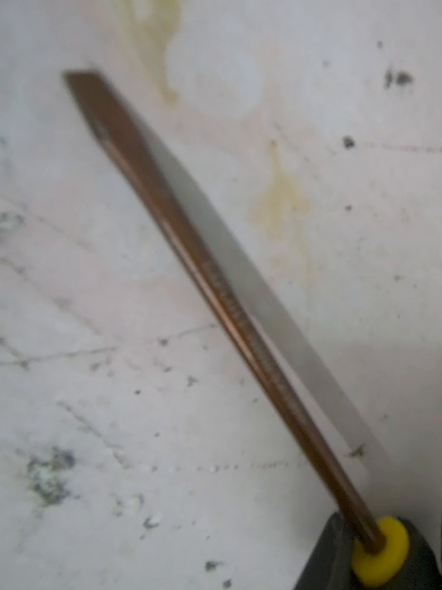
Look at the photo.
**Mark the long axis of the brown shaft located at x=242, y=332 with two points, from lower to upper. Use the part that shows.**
x=380, y=551 and x=77, y=68

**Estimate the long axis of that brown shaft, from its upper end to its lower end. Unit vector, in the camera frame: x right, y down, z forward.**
(0.52, 0.85, 0.08)

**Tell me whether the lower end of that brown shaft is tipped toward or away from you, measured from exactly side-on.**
away

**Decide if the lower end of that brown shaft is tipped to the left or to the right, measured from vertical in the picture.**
right

